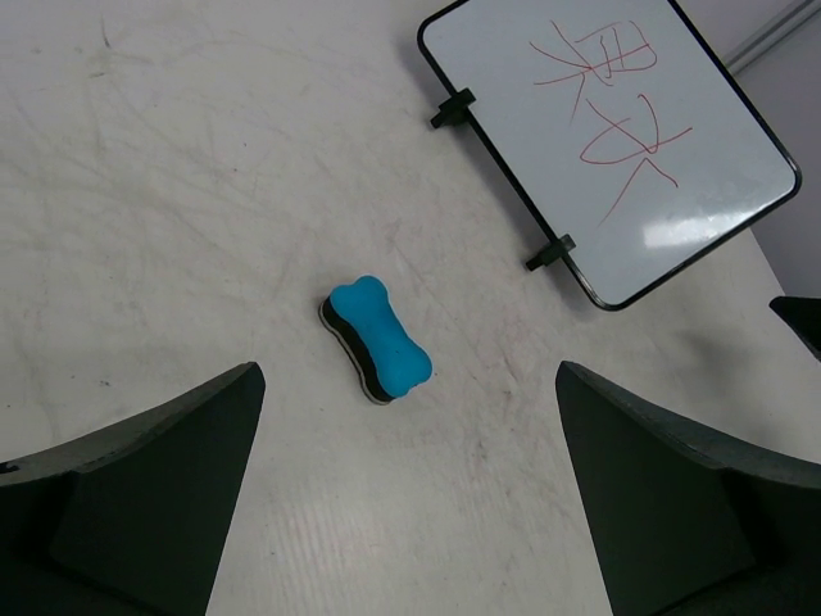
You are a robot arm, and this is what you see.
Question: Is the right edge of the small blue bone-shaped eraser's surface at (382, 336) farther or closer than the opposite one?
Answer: Farther

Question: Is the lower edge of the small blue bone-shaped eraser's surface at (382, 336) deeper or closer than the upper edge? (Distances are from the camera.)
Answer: Closer

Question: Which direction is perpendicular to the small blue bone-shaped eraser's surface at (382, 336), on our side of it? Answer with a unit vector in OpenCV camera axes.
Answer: [0.45, -0.40, -0.80]

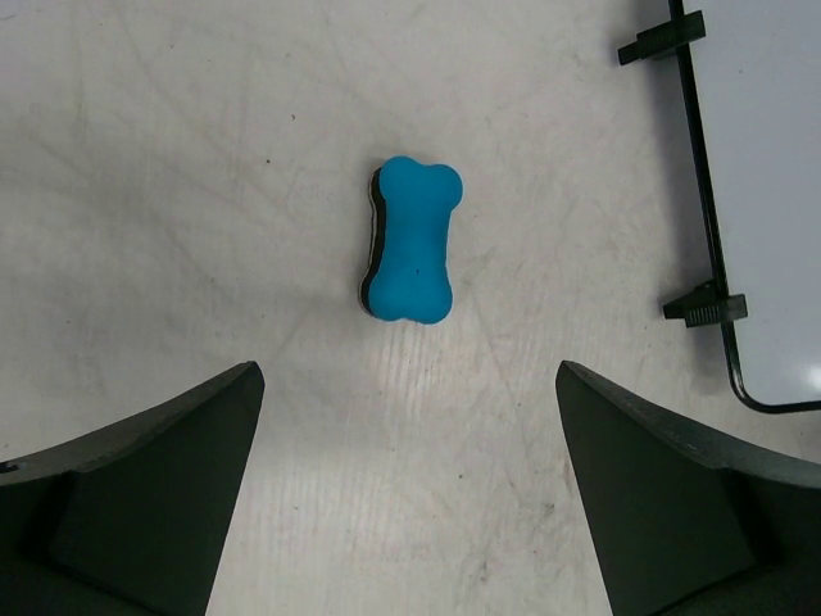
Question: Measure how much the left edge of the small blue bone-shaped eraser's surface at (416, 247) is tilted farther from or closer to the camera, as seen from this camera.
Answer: 18° closer

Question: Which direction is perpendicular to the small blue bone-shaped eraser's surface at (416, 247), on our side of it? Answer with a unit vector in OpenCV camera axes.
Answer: [0.30, 0.02, -0.96]

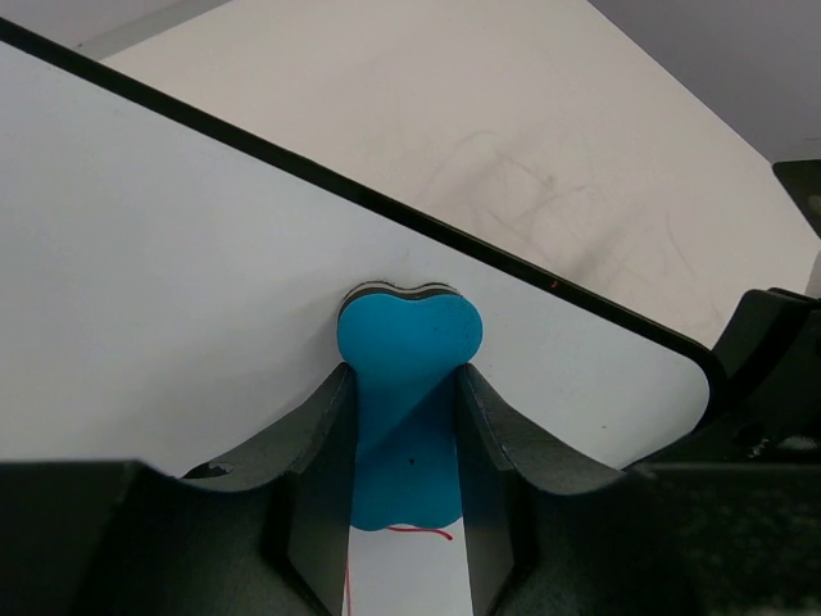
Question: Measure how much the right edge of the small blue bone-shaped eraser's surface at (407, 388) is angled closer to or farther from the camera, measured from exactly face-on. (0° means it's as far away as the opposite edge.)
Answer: 5° farther

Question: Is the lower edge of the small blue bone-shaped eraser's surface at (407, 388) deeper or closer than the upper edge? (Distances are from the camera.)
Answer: Deeper

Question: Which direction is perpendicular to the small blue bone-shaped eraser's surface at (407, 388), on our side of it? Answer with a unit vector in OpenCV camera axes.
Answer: [0.09, 0.19, -0.98]

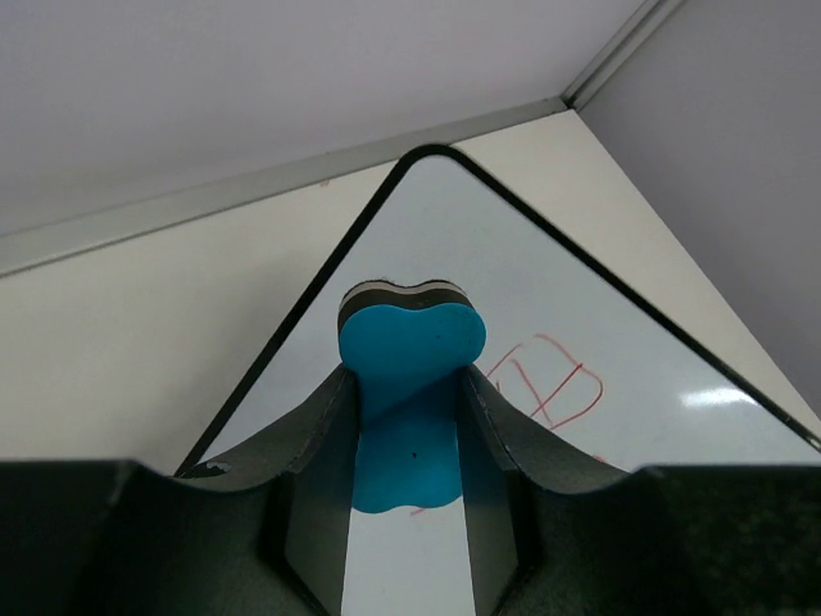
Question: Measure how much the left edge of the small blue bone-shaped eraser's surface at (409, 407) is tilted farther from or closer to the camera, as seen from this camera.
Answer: 9° closer

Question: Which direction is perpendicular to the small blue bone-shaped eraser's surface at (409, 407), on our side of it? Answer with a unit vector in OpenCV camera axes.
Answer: [0.13, 0.36, -0.93]

